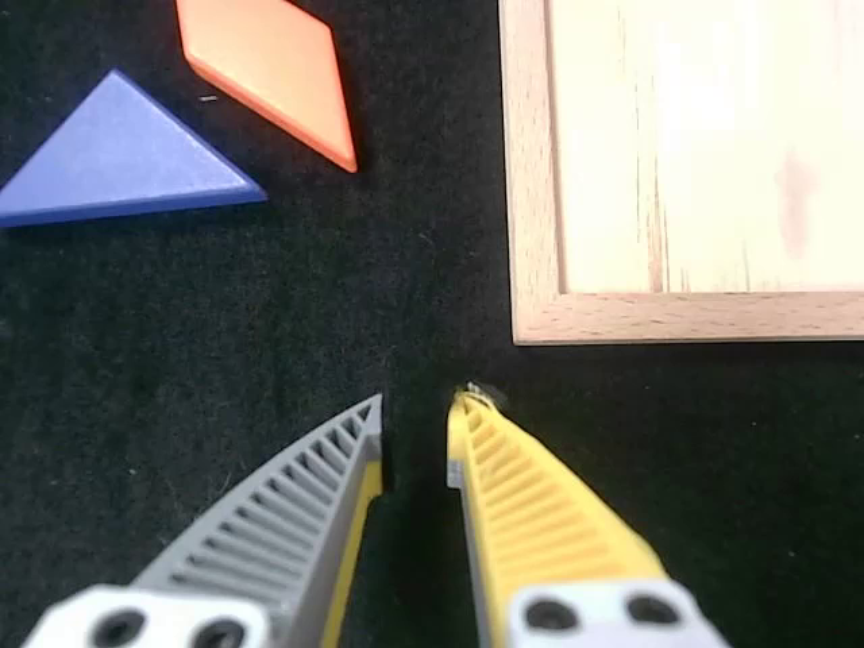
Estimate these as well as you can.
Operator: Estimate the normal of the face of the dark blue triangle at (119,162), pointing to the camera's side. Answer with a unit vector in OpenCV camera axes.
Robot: [-0.02, -0.08, -1.00]
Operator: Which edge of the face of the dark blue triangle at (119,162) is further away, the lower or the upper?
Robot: the upper edge
